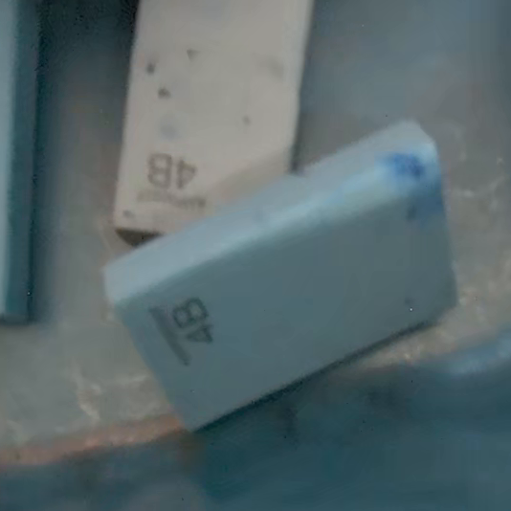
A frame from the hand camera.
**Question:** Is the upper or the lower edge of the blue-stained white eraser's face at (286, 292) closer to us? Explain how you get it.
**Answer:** Normal (right, down, forward): x=0.17, y=0.43, z=-0.89
Result: Upper

